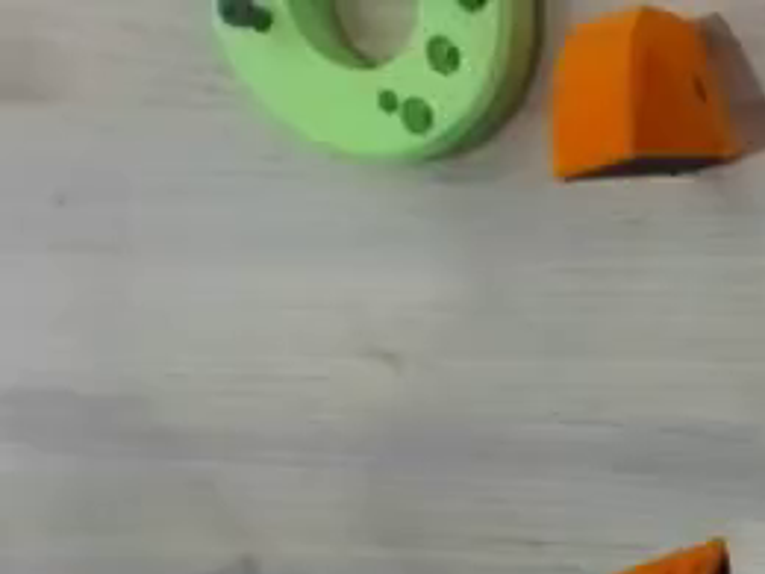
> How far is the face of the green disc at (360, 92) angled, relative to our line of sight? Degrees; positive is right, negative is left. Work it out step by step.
Normal (right, down, forward): x=-0.52, y=0.14, z=-0.84
Result: -32
